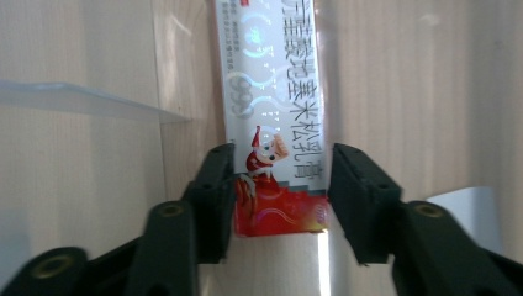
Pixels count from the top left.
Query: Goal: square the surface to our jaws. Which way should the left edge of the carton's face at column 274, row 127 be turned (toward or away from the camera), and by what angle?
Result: Turn it 1° toward the camera.
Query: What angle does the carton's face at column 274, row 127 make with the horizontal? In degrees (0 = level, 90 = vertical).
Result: 2°.
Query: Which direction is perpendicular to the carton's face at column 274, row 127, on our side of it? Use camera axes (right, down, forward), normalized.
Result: x=-0.01, y=0.06, z=-1.00
